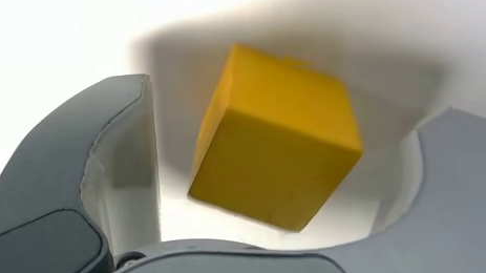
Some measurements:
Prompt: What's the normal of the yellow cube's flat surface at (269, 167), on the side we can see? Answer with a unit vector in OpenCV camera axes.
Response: [-0.02, 0.59, -0.80]

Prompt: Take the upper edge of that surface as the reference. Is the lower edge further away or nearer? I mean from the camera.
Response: further away

